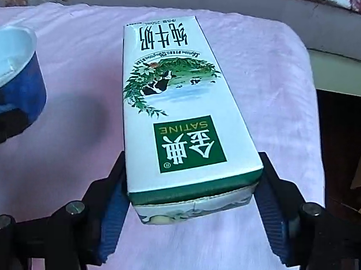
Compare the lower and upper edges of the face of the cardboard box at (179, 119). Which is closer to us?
lower

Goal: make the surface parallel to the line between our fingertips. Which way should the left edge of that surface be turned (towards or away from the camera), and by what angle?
turn it towards the camera by 1 degree

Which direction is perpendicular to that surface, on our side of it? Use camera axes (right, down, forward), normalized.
x=-0.05, y=-0.58, z=-0.81

